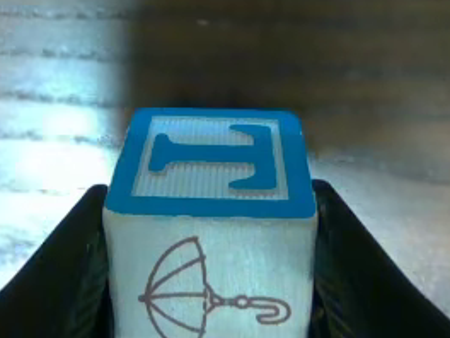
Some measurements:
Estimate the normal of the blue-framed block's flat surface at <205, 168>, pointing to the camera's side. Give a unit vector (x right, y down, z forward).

[0.02, -0.80, -0.60]

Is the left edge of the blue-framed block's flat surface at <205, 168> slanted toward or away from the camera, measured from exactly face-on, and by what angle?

Toward the camera by 1 deg

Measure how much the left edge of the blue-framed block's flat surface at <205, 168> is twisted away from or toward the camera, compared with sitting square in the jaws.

0 deg

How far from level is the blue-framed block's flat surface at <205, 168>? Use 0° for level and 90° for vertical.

78 deg

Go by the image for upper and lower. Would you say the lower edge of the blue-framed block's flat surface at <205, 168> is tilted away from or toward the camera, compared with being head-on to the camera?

Toward the camera

